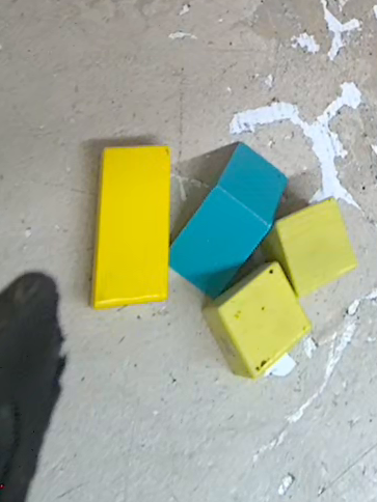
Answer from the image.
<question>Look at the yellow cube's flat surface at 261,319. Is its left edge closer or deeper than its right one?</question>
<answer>Closer.</answer>
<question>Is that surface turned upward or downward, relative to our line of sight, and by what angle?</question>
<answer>0°.</answer>
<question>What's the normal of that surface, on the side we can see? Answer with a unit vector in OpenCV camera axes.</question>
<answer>[0.19, -0.07, -0.98]</answer>
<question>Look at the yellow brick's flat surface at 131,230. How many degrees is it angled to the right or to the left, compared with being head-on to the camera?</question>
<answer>6° right.</answer>
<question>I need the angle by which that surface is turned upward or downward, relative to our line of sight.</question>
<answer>6° up.</answer>
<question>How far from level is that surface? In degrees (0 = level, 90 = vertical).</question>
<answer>1°.</answer>
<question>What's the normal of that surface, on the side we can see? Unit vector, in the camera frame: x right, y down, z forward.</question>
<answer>[0.18, -0.08, -0.98]</answer>
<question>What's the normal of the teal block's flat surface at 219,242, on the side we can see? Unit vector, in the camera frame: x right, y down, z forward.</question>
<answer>[-0.21, 0.52, -0.83]</answer>
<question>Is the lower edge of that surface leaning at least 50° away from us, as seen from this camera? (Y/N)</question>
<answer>N</answer>
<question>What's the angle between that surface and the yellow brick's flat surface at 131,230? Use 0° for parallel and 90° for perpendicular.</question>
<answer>43°.</answer>
